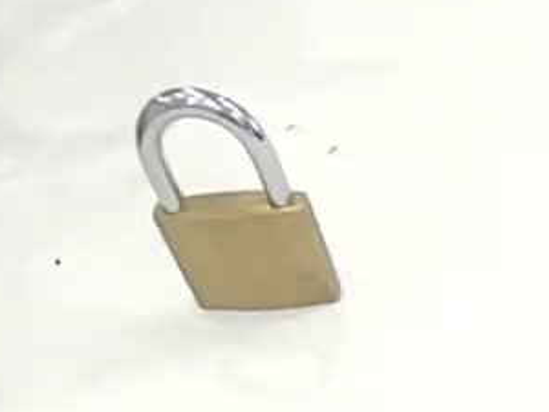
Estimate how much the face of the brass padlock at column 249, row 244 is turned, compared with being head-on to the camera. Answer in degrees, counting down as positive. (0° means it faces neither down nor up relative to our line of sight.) 33
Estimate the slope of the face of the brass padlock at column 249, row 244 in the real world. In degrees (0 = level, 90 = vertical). 84°
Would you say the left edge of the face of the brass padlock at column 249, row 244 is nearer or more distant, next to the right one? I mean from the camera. More distant
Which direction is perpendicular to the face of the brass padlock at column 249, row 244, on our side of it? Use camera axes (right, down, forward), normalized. x=-0.26, y=0.49, z=-0.83
